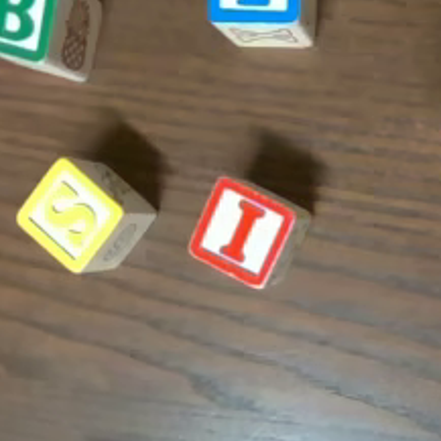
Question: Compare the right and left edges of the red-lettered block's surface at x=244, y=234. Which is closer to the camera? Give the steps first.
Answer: Normal (right, down, forward): [-0.32, 0.00, -0.95]
Result: the right edge

